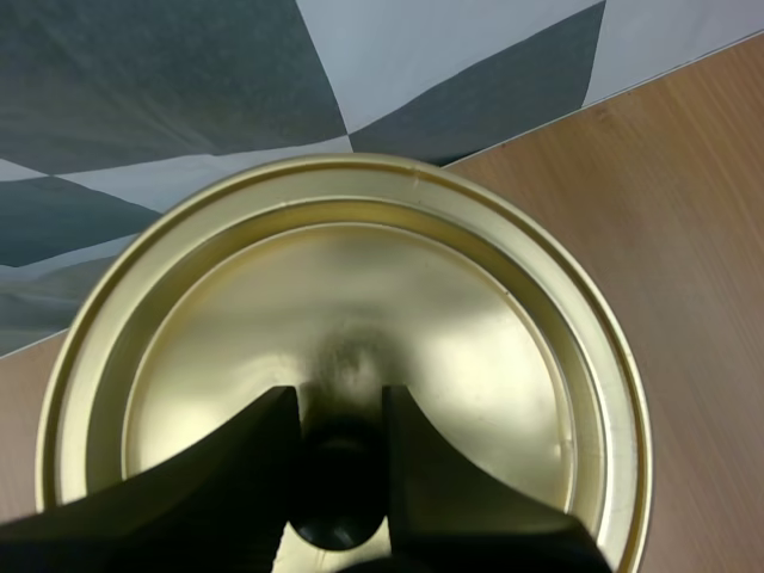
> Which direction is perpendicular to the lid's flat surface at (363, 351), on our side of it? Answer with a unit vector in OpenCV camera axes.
x=-0.03, y=-0.13, z=-0.99
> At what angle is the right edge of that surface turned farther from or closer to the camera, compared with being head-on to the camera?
4° closer
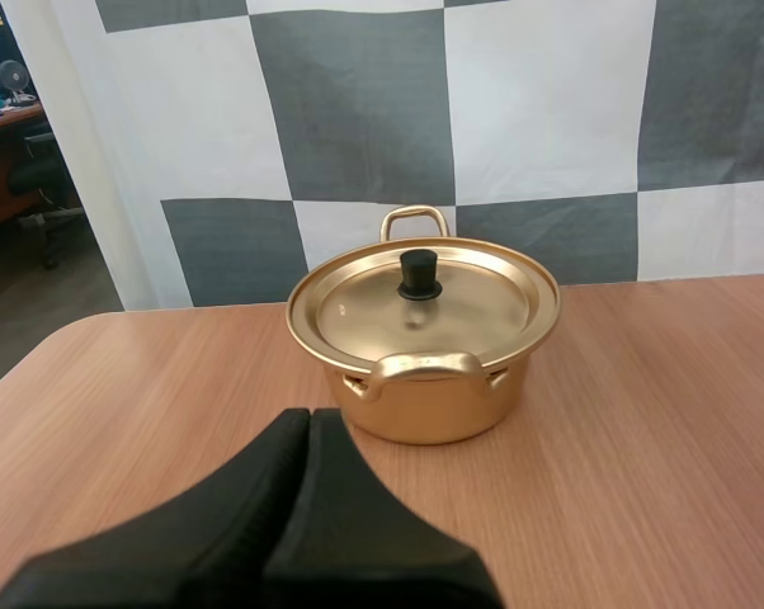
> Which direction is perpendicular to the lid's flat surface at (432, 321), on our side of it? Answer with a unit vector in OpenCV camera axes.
x=-0.08, y=-0.86, z=-0.50
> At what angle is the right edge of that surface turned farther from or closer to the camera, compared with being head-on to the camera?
3° closer
